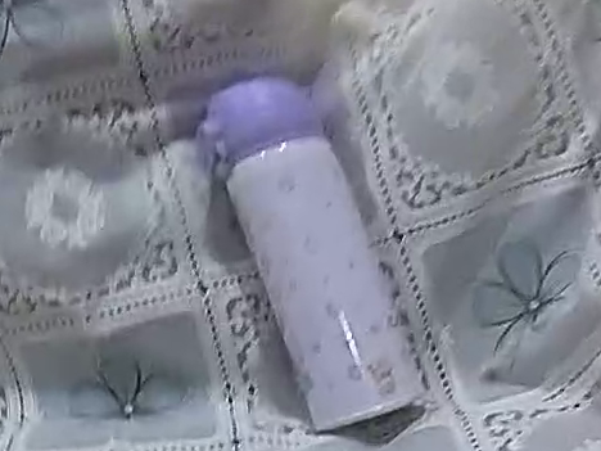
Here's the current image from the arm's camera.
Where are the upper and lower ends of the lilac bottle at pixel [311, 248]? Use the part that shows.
[243, 81] and [371, 419]
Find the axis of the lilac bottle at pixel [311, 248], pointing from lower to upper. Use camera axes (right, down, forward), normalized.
x=-0.33, y=-0.93, z=0.17
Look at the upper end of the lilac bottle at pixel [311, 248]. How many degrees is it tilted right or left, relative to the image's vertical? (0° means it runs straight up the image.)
21° left.
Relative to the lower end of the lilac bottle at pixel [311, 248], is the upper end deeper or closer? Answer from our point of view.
Deeper.
